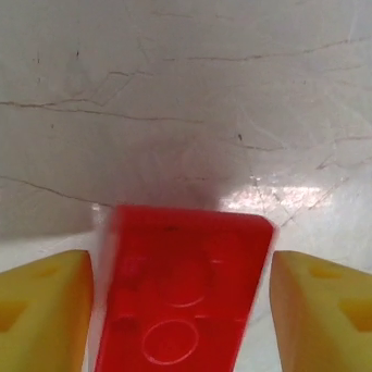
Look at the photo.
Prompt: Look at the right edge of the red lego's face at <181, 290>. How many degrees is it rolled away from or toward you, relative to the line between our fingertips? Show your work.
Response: Normal (right, down, forward): (0.21, 0.37, -0.90)
Line between the fingertips: (1.00, -0.01, 0.01)
Result: Away by 11°.

